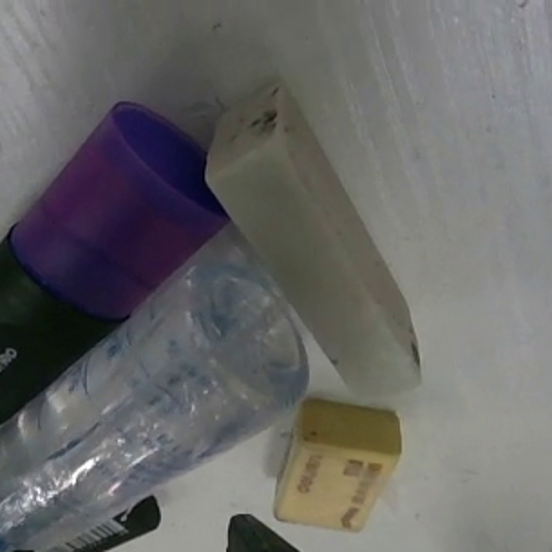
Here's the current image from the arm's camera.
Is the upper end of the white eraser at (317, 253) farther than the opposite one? No
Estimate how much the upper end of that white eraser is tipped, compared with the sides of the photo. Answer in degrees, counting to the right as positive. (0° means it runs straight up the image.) -31
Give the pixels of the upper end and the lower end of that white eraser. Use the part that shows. (230, 109) and (401, 393)
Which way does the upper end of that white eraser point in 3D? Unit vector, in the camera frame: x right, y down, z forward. x=-0.48, y=-0.71, z=-0.52
